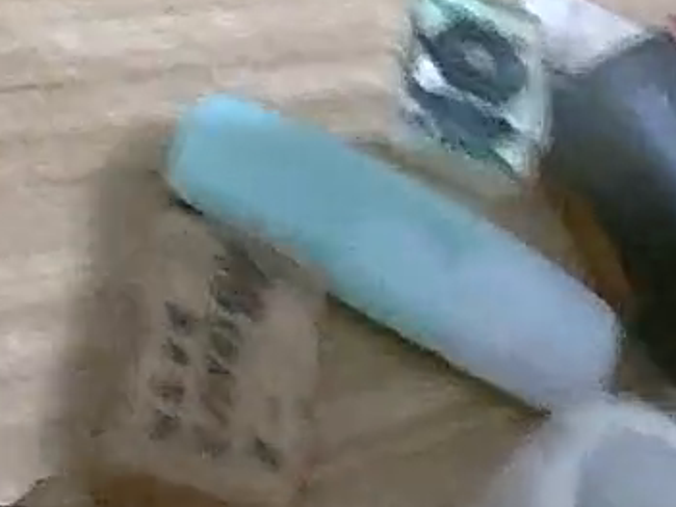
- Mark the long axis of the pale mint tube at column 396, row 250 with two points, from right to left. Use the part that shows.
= column 608, row 383 and column 176, row 125
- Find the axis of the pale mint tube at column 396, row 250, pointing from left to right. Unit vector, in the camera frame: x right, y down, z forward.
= [0.87, 0.49, 0.05]
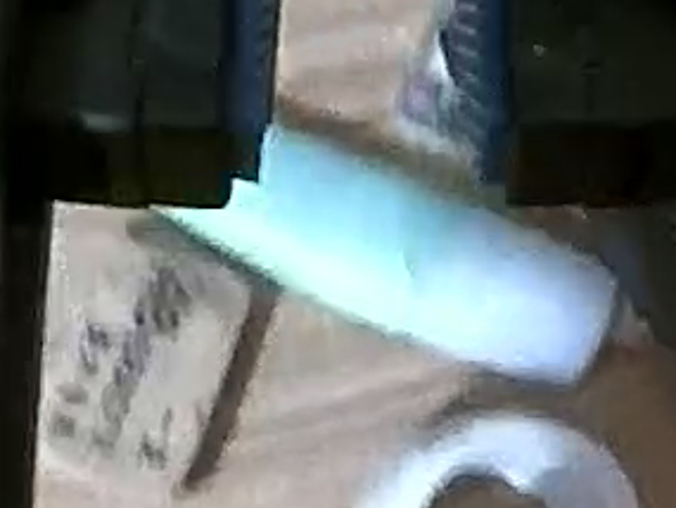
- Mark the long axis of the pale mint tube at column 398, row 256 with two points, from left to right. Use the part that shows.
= column 196, row 159 and column 606, row 340
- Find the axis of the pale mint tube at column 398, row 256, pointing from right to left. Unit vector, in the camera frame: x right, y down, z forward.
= [-0.89, -0.45, 0.03]
